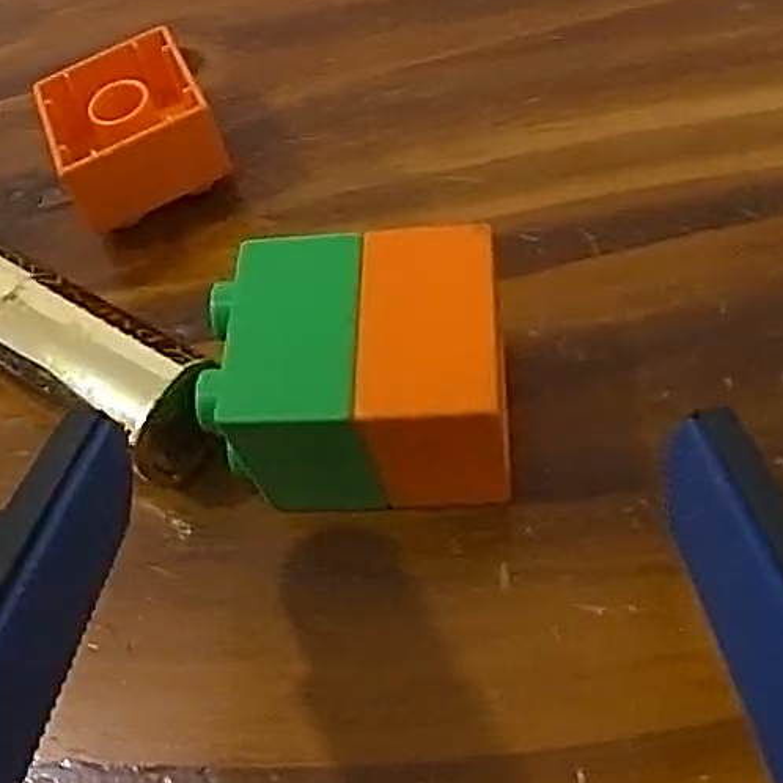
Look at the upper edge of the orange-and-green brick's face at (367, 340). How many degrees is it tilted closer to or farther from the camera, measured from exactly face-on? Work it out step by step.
Normal (right, down, forward): x=-0.16, y=-0.46, z=-0.87
Result: 31° farther from the camera.
